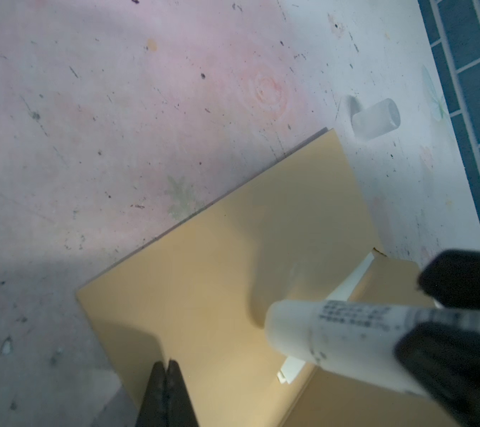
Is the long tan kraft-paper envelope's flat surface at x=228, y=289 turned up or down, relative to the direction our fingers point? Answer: up
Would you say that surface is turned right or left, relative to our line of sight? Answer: right
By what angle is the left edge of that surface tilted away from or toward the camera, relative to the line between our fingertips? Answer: 26° toward the camera
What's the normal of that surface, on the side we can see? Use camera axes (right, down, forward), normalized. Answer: [0.69, -0.22, -0.69]
